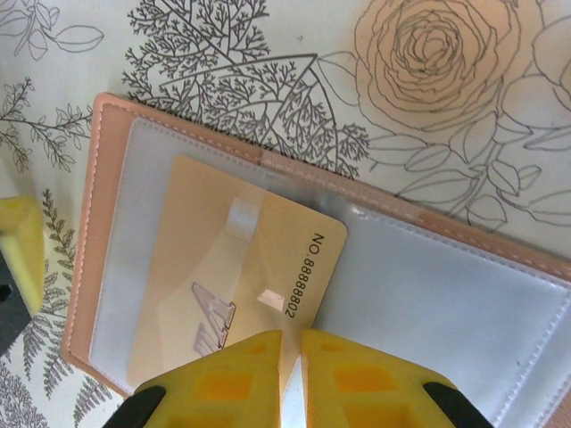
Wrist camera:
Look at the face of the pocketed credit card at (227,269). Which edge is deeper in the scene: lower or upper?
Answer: the lower edge
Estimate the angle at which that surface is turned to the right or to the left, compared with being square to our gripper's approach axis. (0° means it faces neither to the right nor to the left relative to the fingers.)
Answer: to the left by 21°
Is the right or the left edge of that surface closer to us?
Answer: the right edge
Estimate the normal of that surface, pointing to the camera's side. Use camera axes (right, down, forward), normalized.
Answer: [-0.36, 0.17, -0.92]
